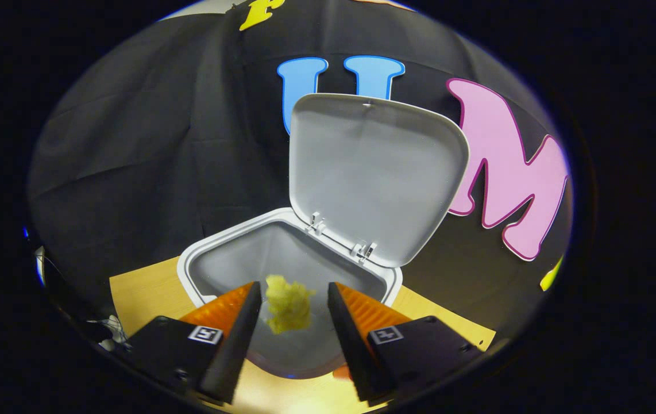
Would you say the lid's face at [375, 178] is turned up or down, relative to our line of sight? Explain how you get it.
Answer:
Normal (right, down, forward): [-0.59, 0.36, -0.73]
Result: Down.
